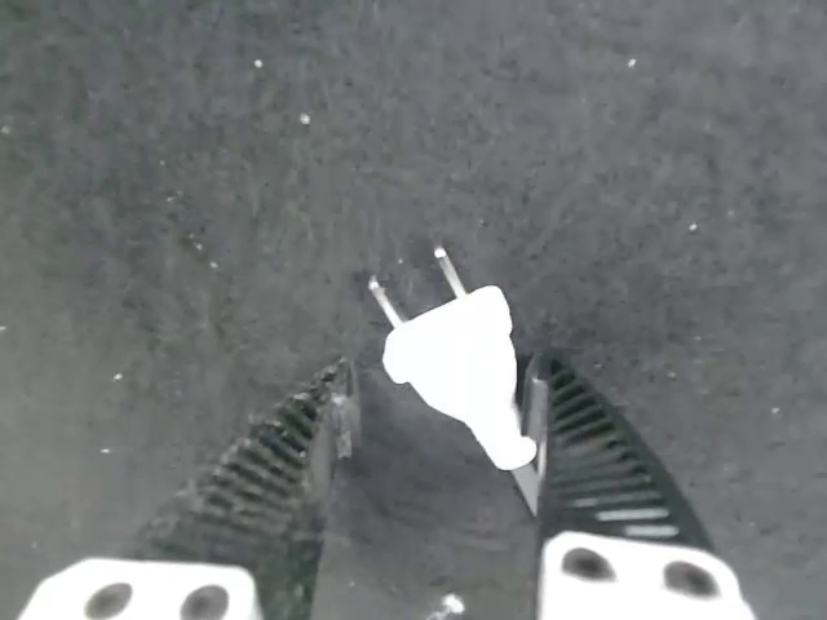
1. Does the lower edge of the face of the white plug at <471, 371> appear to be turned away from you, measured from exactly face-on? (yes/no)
yes
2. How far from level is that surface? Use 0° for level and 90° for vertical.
3 deg
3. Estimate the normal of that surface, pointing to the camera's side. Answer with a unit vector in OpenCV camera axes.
(-0.05, 0.43, -0.90)
